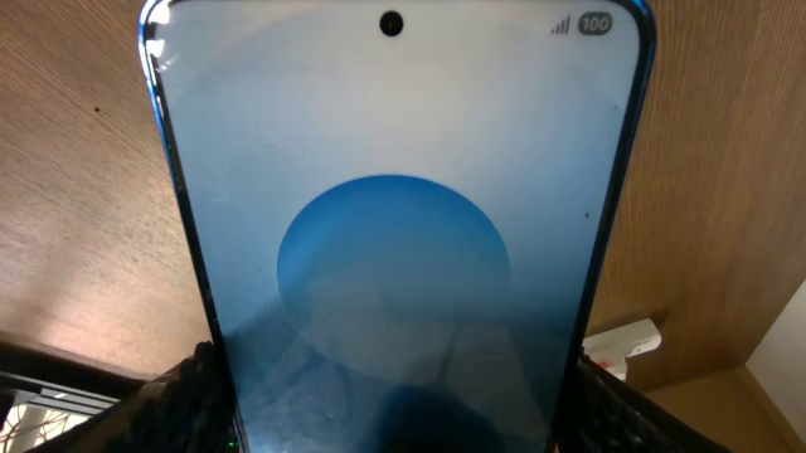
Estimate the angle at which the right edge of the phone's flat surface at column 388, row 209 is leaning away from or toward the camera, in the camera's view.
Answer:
toward by 4 deg
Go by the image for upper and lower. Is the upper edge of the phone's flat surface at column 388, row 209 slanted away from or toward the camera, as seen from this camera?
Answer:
toward
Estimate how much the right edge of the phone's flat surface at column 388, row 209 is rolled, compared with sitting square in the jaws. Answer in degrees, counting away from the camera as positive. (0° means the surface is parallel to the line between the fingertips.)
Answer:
-1
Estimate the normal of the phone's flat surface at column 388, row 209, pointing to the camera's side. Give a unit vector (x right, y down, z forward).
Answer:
x=-0.03, y=0.39, z=-0.92
